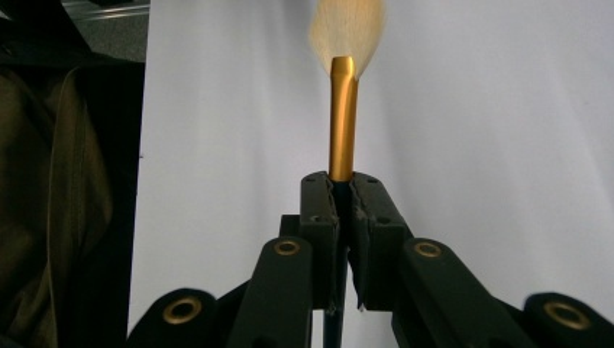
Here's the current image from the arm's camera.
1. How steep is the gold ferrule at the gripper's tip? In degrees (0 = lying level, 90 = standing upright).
36 degrees.
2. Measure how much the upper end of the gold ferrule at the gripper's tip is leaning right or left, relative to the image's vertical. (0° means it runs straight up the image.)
2 degrees right.
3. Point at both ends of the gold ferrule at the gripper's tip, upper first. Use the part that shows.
<346, 57> and <342, 182>
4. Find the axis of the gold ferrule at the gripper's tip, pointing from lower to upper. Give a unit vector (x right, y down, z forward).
[0.00, -0.96, -0.28]
